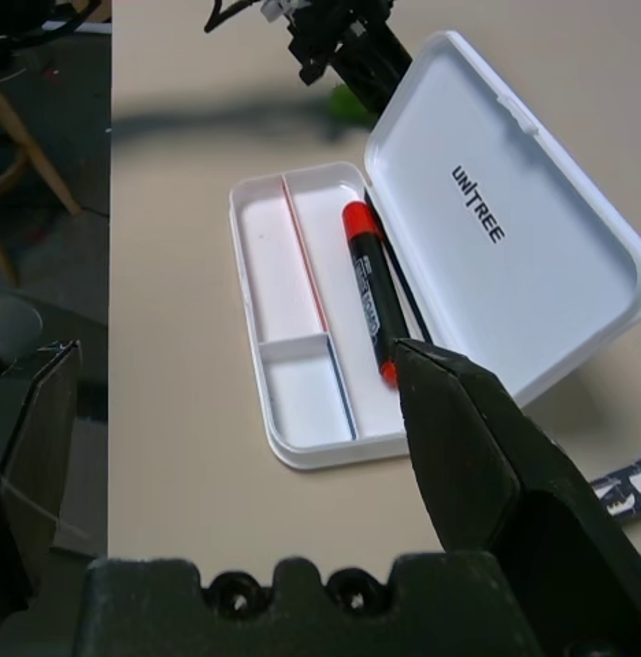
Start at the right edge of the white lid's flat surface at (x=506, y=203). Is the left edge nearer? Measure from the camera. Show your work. Normal (right, down, forward): [-0.88, -0.15, -0.46]
Result: nope
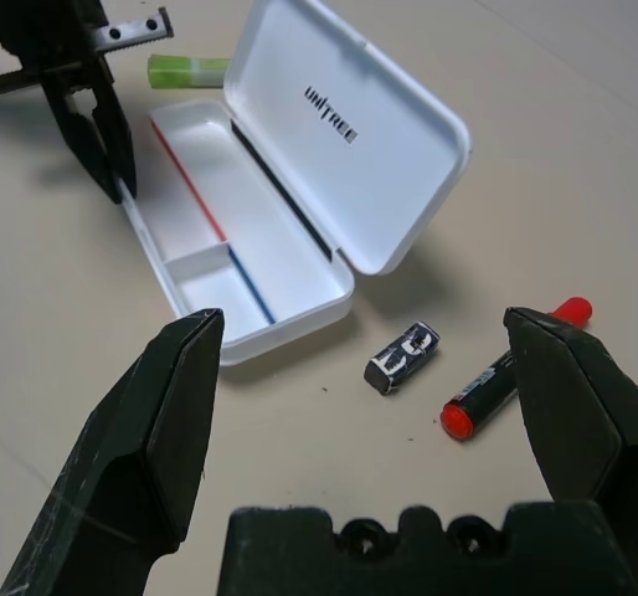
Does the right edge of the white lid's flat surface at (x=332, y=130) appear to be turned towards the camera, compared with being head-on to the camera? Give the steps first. Normal (right, down, forward): [-0.75, -0.01, -0.66]
Result: yep
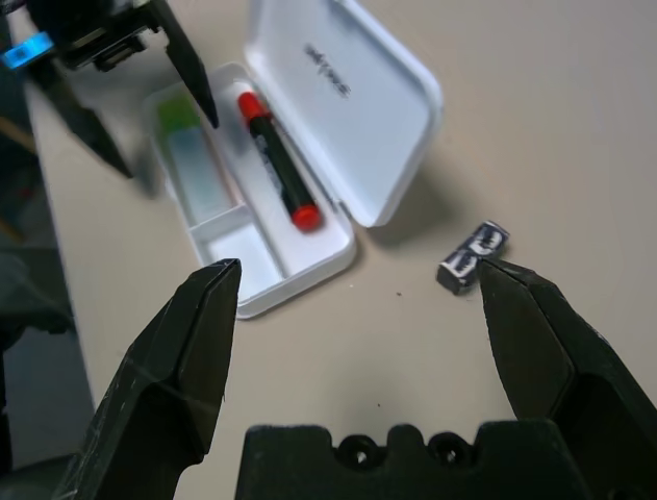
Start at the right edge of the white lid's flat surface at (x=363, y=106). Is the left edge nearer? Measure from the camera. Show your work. Normal (right, down, forward): [-0.87, 0.13, -0.48]
Result: nope
